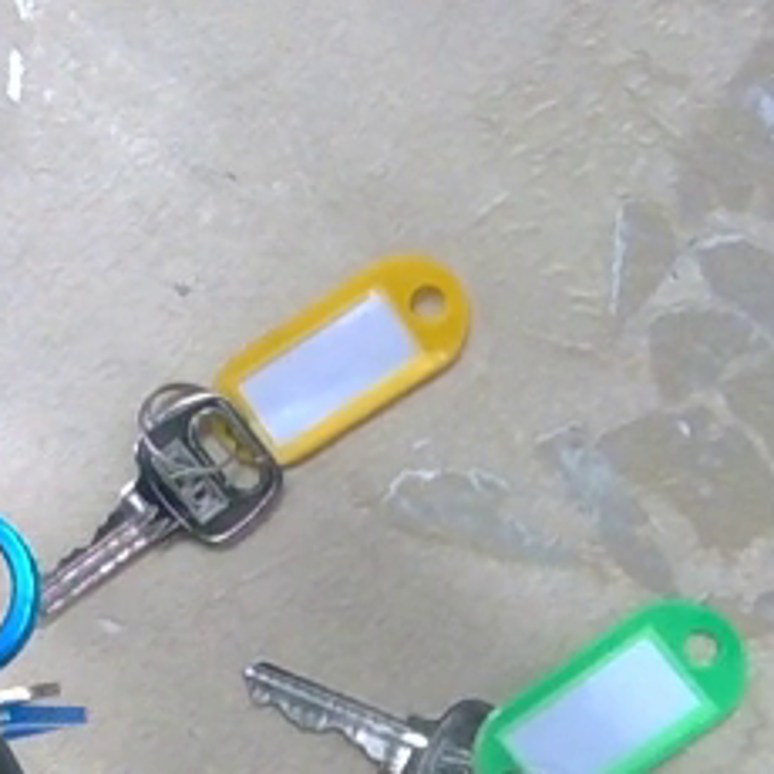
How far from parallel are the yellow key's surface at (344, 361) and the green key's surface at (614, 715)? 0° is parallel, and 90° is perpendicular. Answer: 6°
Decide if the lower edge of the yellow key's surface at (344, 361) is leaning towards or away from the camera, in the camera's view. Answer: towards
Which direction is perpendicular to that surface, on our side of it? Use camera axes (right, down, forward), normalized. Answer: [0.17, -0.15, -0.97]
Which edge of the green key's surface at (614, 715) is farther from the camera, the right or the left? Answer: right
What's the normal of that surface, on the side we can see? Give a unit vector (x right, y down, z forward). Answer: [0.16, -0.25, -0.95]
